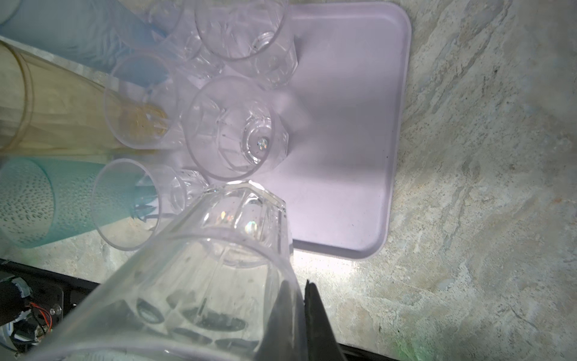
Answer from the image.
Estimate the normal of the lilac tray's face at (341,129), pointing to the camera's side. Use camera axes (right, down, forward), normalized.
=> x=-0.23, y=0.04, z=-0.97
